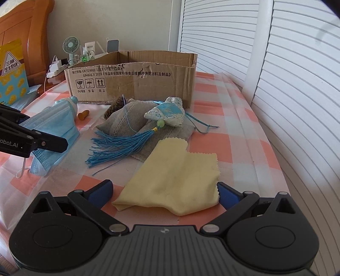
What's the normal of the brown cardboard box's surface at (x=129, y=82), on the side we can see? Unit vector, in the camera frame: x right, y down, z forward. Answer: [-0.15, 0.61, -0.78]
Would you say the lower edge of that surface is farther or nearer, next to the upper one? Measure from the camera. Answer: Farther
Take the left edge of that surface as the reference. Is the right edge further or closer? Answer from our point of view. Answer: Closer
